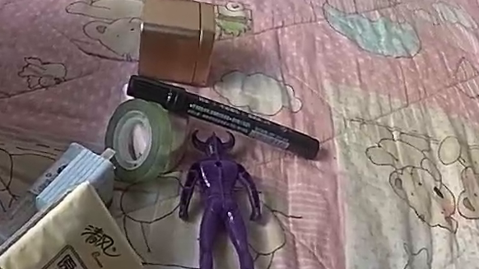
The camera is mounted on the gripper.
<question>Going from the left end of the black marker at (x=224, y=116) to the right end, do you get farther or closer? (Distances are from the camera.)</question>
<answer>farther</answer>
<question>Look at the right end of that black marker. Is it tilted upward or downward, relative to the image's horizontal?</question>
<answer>downward</answer>
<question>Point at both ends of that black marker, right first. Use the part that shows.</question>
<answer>(x=318, y=153) and (x=128, y=82)</answer>
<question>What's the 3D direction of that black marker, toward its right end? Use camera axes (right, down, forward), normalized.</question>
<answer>[0.87, 0.30, 0.38]</answer>
